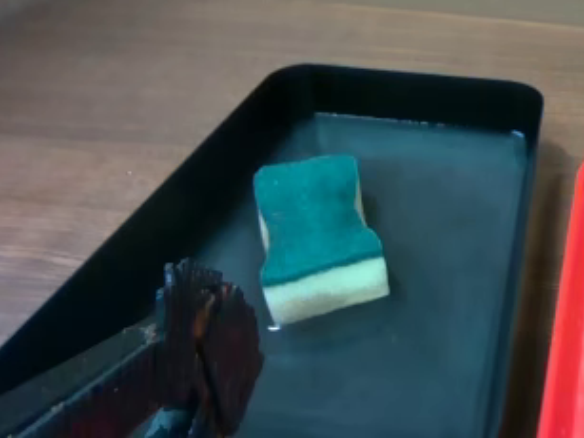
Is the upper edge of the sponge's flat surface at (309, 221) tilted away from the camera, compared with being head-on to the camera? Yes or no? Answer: Yes
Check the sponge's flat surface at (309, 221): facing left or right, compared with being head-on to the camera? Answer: Left
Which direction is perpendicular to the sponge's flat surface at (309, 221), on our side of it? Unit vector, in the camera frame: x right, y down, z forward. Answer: [-0.19, -0.75, -0.64]
